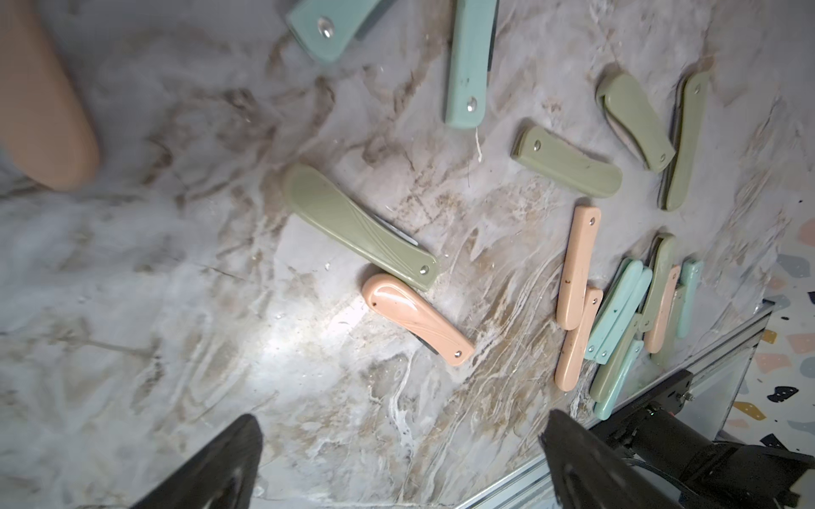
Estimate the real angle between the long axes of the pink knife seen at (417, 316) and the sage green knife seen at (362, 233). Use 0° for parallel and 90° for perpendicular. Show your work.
Ends: right (470, 357); left (367, 278)
Axis, left to right (right, down, forward): x=0.66, y=0.56, z=0.50
Other ends: right (433, 282); left (283, 179)
Other axis, left to right: x=0.71, y=0.48, z=0.52
Result: 6°.
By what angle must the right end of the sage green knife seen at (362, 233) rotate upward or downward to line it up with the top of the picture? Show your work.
Ends: right (433, 282); left (283, 179)
Result: Turn it 35° upward.
